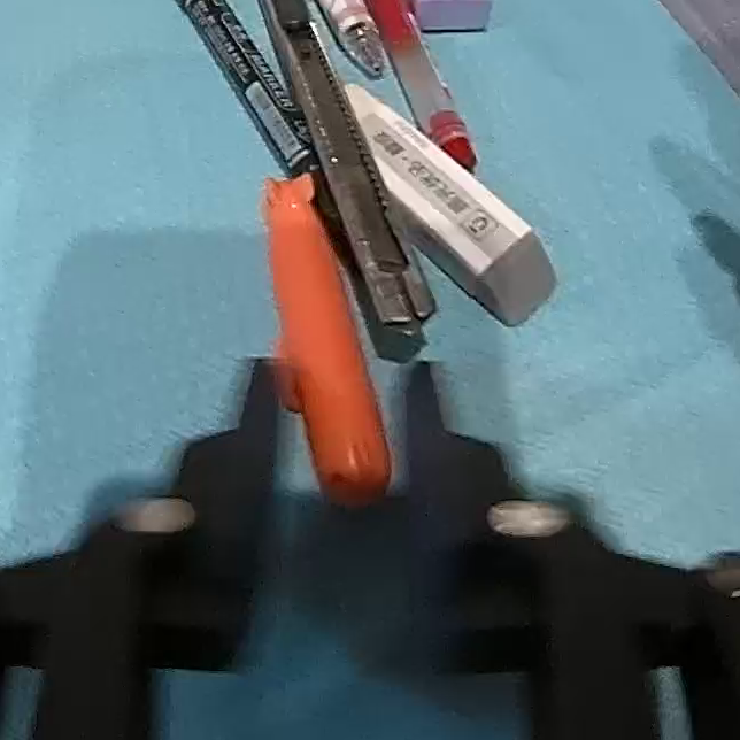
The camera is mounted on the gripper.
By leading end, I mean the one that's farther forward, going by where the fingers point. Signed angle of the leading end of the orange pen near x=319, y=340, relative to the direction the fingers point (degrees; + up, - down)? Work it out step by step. Ends: upper x=282, y=177; lower x=359, y=503
Axis, lower to upper (right, down, forward): (-0.24, -0.91, 0.35)
Fingers: (-0.04, -0.48, 0.88)
Result: 40
